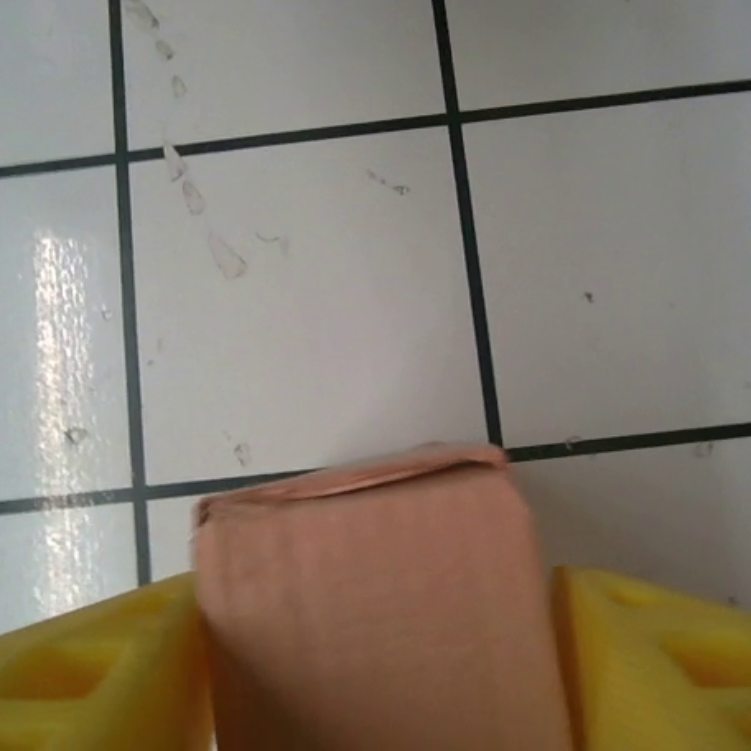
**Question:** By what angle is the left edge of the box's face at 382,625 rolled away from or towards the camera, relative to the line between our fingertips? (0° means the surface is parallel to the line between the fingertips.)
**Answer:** away by 2 degrees

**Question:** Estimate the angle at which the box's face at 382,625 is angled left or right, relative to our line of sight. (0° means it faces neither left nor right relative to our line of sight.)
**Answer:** left by 2 degrees

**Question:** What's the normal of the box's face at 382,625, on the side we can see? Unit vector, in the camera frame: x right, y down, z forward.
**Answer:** [-0.04, -0.13, -0.99]

